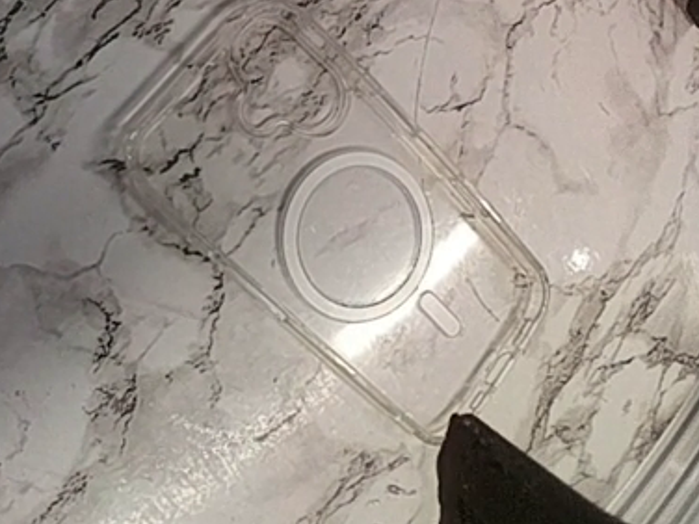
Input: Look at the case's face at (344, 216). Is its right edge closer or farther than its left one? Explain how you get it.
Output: Normal (right, down, forward): x=0.43, y=0.05, z=-0.90
Result: farther
